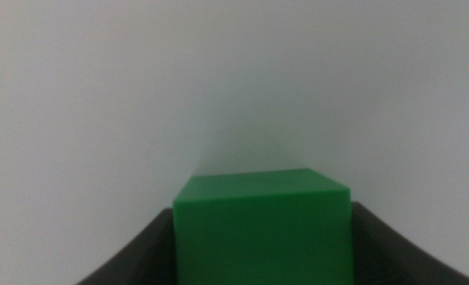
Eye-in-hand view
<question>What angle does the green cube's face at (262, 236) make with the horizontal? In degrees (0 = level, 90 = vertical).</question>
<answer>3°.</answer>
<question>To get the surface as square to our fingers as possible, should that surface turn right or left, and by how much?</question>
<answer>Turn it 6° left.</answer>
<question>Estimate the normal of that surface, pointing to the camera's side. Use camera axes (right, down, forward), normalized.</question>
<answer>[0.03, -0.05, -1.00]</answer>
